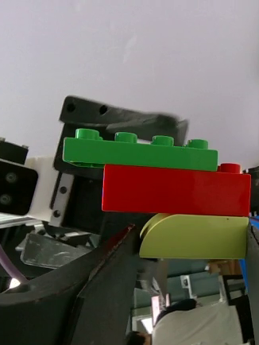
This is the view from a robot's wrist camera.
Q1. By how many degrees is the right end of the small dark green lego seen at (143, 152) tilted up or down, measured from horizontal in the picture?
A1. 3 deg down.

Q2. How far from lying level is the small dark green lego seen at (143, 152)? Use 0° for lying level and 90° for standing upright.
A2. 77 deg.

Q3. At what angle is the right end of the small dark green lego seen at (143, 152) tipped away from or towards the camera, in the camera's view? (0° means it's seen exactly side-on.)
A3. 0 deg.

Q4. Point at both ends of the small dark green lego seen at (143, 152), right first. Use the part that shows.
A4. (217, 156) and (63, 148)

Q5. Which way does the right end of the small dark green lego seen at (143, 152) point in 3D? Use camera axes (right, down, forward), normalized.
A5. (1.00, 0.04, -0.05)

